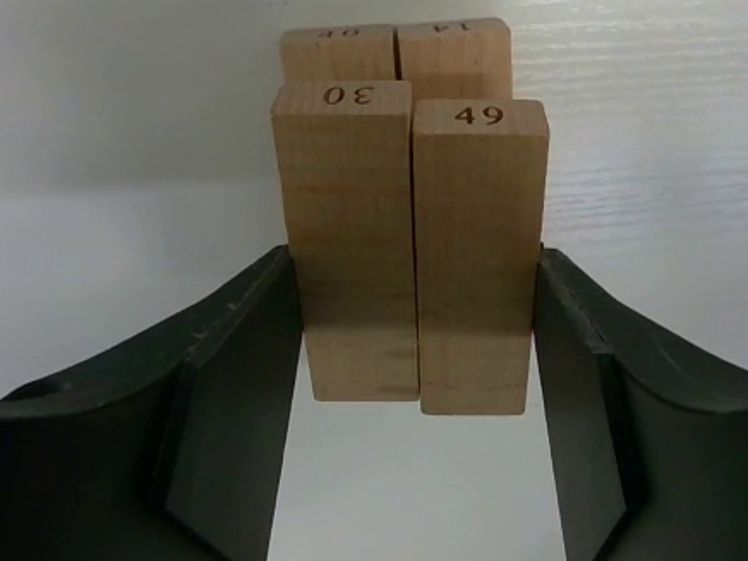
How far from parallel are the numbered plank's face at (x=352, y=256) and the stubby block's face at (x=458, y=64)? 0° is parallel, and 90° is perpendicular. 12 deg
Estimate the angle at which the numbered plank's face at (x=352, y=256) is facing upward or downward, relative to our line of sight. 38 deg downward
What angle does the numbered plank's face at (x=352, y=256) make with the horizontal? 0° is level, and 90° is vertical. 8 deg
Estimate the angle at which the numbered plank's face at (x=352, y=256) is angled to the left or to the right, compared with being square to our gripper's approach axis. 1 deg to the left
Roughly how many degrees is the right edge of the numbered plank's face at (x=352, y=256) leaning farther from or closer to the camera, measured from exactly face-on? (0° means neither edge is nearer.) 9 deg closer to the camera
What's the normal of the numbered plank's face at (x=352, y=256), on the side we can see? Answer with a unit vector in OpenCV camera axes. x=-0.09, y=0.63, z=-0.77
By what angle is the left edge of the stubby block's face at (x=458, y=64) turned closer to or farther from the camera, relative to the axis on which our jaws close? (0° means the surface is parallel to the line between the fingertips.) 7 deg closer to the camera
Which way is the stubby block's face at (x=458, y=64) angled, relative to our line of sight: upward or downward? Downward
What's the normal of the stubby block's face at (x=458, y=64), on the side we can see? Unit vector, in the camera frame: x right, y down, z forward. x=0.03, y=0.49, z=-0.87
